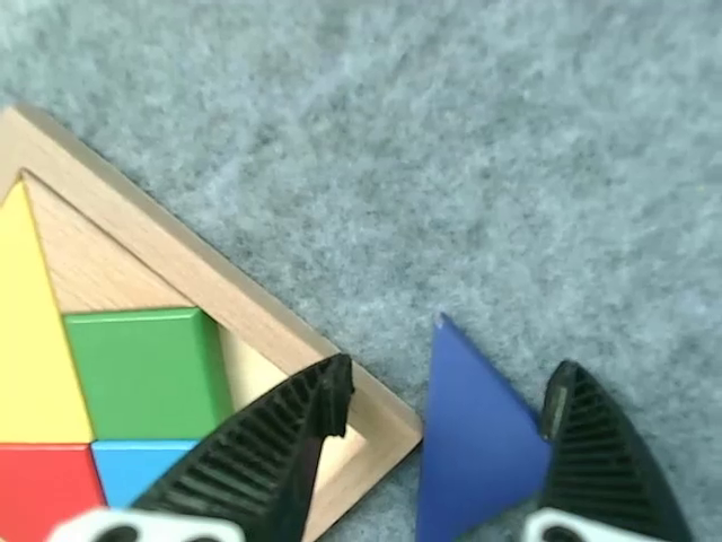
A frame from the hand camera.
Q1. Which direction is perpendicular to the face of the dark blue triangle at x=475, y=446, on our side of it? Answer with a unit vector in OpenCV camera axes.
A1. [-0.20, 0.30, -0.93]

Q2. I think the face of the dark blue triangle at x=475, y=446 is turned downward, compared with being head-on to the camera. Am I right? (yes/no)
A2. yes

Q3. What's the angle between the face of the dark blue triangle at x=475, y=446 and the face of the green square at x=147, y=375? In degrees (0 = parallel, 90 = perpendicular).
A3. 5 degrees

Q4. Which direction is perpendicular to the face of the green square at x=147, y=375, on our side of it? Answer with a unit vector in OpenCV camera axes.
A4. [-0.12, 0.32, -0.94]

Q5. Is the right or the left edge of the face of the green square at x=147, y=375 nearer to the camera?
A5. right

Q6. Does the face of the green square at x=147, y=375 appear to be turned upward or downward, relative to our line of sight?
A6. down

